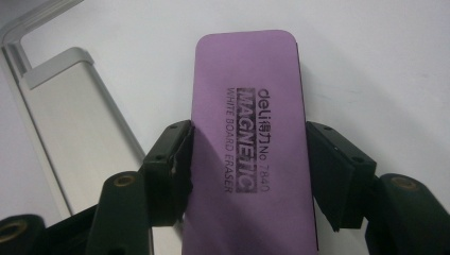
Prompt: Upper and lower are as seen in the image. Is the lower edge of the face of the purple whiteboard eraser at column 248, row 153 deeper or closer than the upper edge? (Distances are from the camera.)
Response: closer

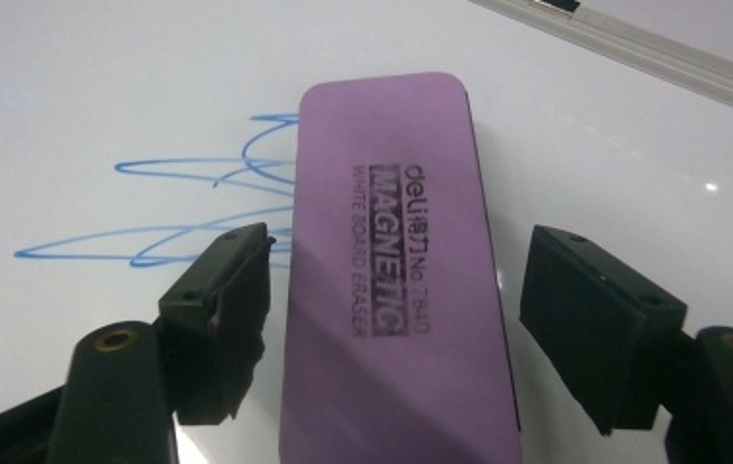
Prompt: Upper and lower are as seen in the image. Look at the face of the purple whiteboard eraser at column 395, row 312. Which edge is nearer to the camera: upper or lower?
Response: lower

